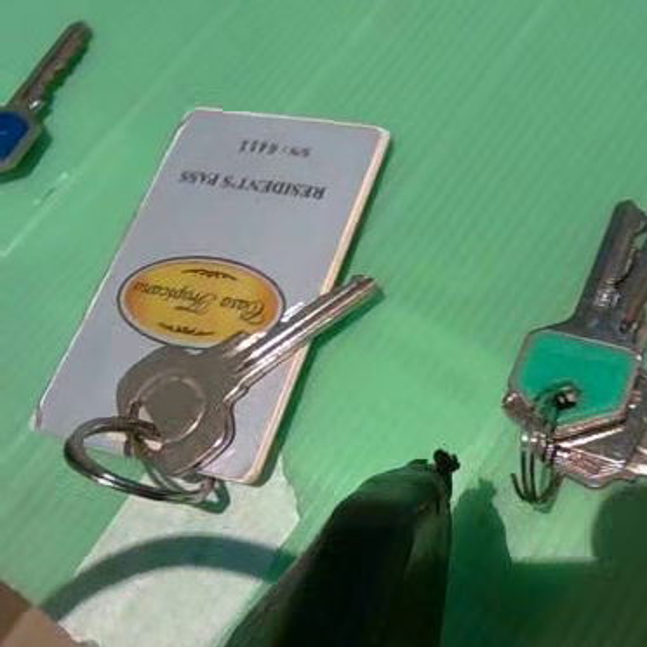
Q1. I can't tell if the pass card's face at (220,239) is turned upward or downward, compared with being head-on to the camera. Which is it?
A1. Upward.

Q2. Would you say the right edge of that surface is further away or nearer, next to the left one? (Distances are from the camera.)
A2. Nearer.

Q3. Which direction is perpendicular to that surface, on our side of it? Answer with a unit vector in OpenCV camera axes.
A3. [-0.40, -0.46, -0.79]

